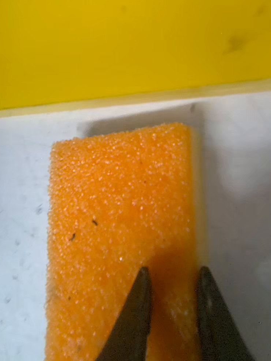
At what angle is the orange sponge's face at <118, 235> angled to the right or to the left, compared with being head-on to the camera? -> 31° left
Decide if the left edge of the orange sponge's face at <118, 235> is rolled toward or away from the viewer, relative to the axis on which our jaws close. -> Away
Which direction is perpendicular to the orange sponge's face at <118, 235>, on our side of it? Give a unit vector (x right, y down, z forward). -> (-0.46, -0.05, -0.89)
